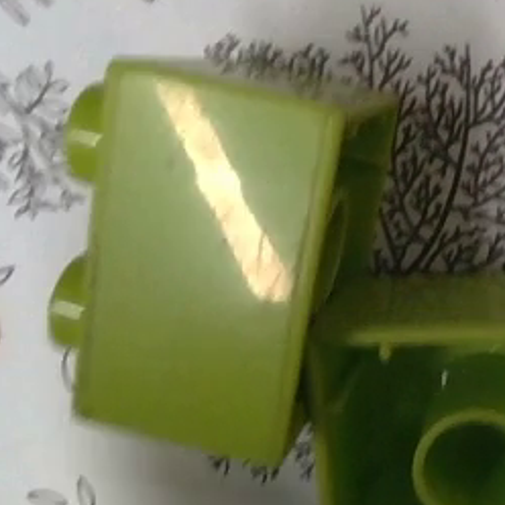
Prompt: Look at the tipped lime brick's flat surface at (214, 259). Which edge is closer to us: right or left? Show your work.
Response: Normal (right, down, forward): x=-0.33, y=0.22, z=-0.92
Result: right

